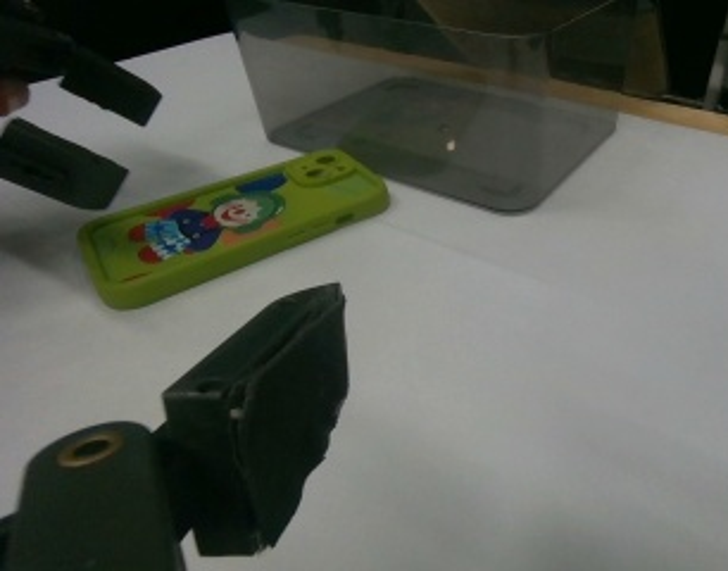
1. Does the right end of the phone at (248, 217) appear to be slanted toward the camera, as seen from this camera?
No
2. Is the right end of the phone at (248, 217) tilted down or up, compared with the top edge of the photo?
Up
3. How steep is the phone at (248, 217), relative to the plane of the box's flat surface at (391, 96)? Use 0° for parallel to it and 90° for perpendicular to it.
71 degrees
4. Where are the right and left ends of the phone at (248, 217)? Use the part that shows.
(380, 170) and (87, 274)
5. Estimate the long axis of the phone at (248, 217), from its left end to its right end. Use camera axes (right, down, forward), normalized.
(0.86, -0.42, 0.29)
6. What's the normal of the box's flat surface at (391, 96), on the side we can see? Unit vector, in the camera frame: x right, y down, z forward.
(-0.66, 0.55, -0.51)
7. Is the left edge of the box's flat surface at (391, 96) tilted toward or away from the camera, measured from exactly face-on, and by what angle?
43 degrees away
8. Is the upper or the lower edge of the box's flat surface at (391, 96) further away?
Lower
